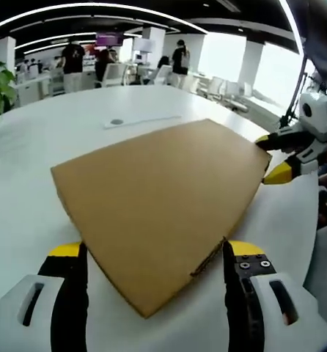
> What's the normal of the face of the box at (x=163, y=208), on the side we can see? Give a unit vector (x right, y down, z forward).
[0.18, -0.73, -0.66]
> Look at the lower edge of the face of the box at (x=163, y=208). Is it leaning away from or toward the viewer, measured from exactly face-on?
Toward.
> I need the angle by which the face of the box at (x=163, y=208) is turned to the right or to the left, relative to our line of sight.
Right by 13°.
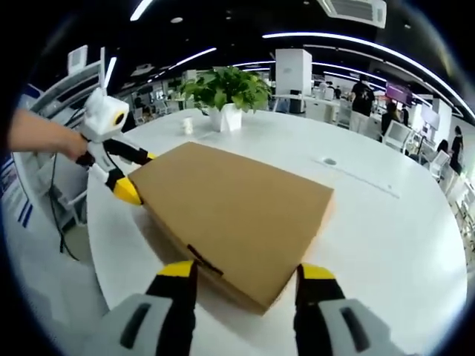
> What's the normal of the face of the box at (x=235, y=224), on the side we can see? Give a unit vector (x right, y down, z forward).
[-0.07, -0.82, -0.57]
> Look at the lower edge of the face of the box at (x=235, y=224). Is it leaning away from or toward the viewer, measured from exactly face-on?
Toward.
